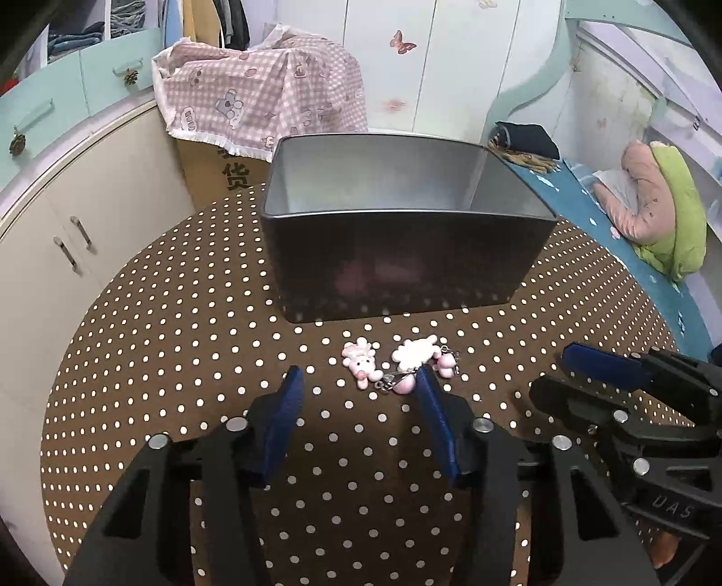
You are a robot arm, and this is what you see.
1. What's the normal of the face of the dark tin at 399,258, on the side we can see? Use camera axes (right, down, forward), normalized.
x=0.14, y=0.77, z=-0.62
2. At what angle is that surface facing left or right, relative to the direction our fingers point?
Right by 10 degrees
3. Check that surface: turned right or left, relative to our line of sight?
Right
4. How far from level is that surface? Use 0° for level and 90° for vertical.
90 degrees
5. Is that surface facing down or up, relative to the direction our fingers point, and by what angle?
Down by 37 degrees
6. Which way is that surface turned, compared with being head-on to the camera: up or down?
Down
